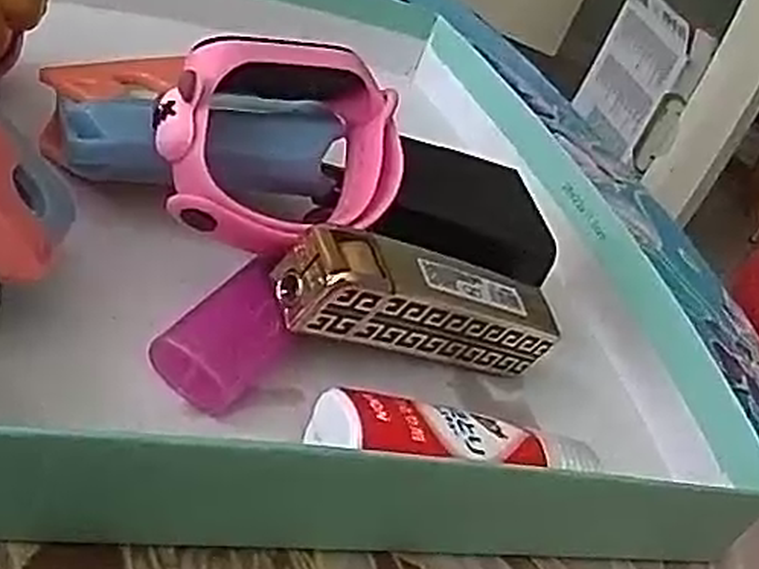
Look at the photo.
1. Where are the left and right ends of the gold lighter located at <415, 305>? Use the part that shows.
<270, 272> and <558, 344>
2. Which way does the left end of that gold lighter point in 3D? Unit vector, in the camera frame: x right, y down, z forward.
[-0.75, -0.15, -0.64]
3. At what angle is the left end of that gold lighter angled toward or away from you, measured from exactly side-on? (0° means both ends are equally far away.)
toward by 44°
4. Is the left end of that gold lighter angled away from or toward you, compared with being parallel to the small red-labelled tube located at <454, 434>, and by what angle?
toward by 7°
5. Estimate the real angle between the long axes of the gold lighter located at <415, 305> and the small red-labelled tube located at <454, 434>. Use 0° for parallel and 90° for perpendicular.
7°
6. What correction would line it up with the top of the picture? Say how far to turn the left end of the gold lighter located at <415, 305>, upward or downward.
turn it down by 14°
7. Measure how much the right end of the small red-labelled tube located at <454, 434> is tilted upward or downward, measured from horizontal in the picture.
down by 10°
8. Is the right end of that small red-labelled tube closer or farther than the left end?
farther
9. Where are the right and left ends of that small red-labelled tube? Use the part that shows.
<598, 461> and <307, 411>
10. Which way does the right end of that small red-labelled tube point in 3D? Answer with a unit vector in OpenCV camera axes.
[0.83, 0.15, 0.54]
